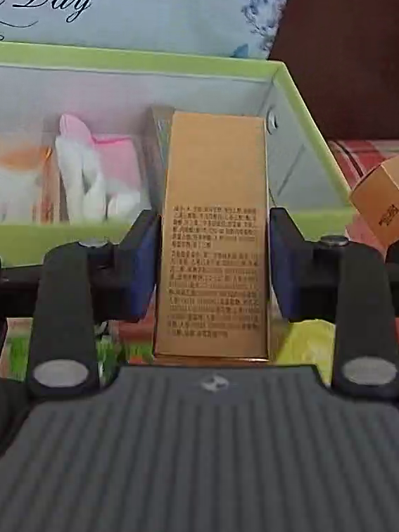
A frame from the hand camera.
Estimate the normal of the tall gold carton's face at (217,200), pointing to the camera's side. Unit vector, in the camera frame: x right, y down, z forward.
x=0.04, y=-0.36, z=-0.93

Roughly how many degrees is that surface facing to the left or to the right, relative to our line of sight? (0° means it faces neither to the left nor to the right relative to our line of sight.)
Right by 5 deg

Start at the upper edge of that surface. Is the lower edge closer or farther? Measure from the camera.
Closer

